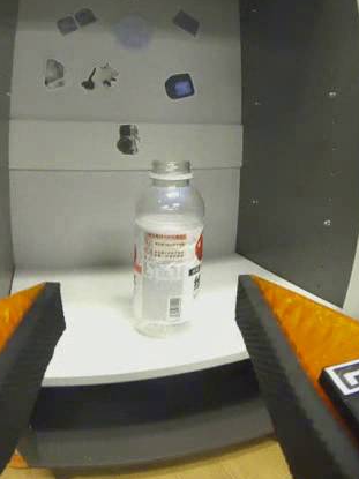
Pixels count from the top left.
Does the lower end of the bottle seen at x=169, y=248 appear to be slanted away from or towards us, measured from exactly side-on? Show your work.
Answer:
Ends: lower x=160, y=336; upper x=175, y=160
Axis, upper to lower (right, down, forward): x=-0.07, y=0.96, z=0.25
Result: away from us
